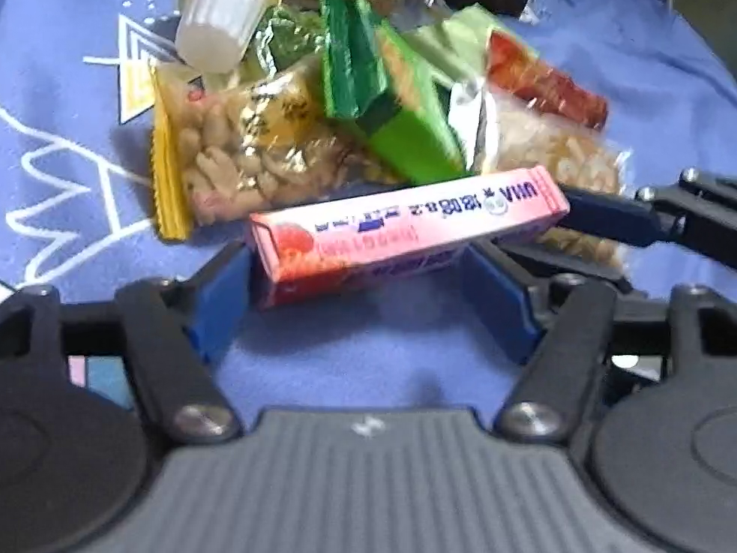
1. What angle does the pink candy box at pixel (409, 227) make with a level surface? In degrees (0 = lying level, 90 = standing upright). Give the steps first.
Ends: left (253, 263); right (564, 185)
Axis, right to left (right, down, forward): (-0.87, 0.24, -0.42)
Up: (0.34, -0.54, -0.77)
Result: 6 degrees
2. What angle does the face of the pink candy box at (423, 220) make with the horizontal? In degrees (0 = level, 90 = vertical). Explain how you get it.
Normal (right, down, forward): (0.34, -0.32, -0.88)
Up: (0.34, -0.54, -0.77)
Result: 14 degrees
